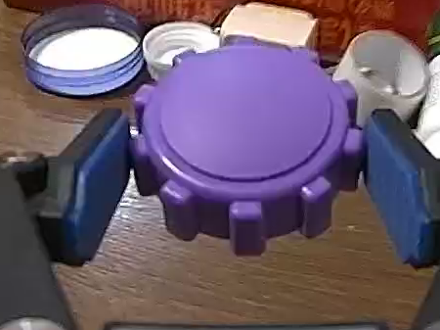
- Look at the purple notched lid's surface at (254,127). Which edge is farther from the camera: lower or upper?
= Upper
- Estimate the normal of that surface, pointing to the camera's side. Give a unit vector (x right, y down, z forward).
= (-0.02, -0.54, -0.84)
